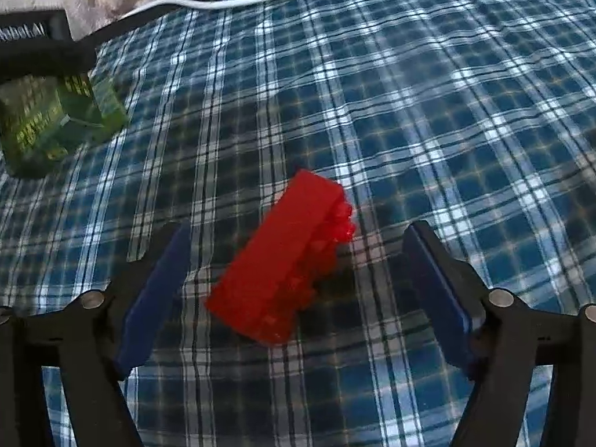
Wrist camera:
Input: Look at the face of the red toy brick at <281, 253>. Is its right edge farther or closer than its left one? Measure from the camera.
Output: closer
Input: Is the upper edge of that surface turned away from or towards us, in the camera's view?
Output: away
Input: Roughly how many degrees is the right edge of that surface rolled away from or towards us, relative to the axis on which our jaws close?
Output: towards by 14°
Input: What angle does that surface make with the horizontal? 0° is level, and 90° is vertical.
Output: 4°
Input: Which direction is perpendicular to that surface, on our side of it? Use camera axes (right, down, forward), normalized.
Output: x=-0.24, y=-0.38, z=-0.89
